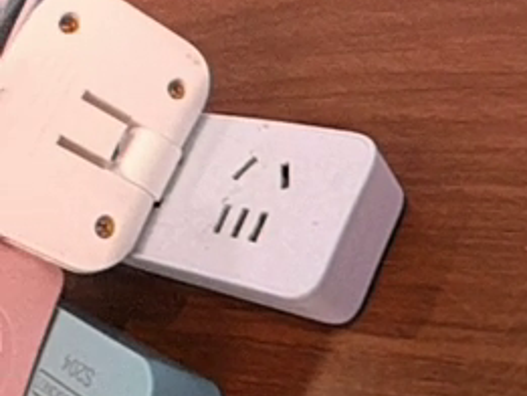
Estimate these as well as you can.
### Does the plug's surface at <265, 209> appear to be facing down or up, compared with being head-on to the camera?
Up

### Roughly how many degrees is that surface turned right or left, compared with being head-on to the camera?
Left by 34 deg

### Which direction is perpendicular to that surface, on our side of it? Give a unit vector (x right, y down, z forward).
[-0.50, -0.44, -0.74]

